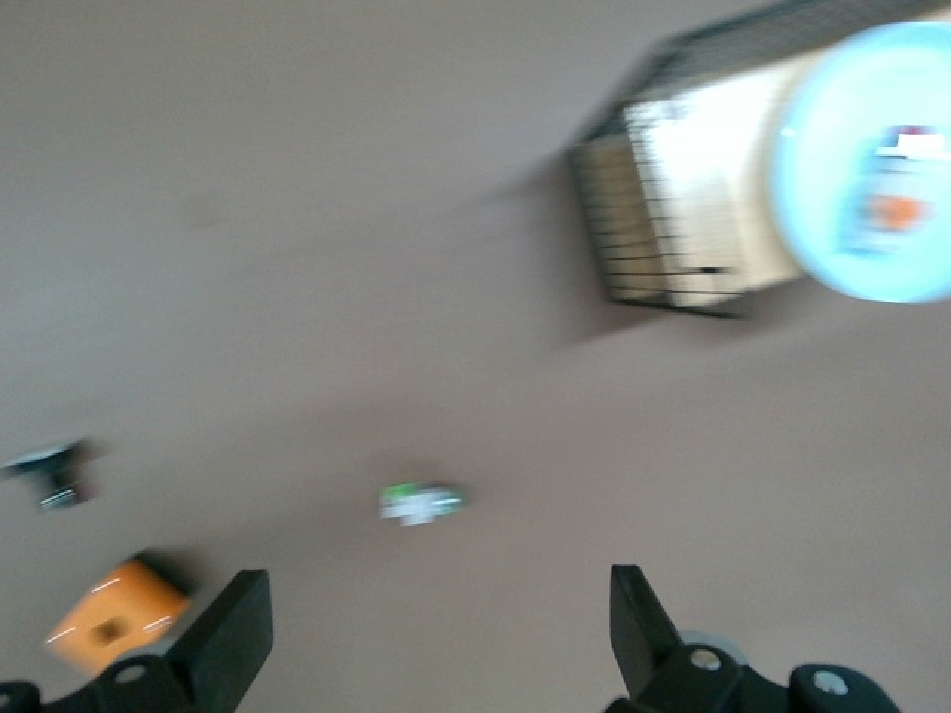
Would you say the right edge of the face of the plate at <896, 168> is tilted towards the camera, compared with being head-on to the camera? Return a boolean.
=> false
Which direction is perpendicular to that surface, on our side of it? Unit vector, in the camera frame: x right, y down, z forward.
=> (0.08, 0.16, -0.98)
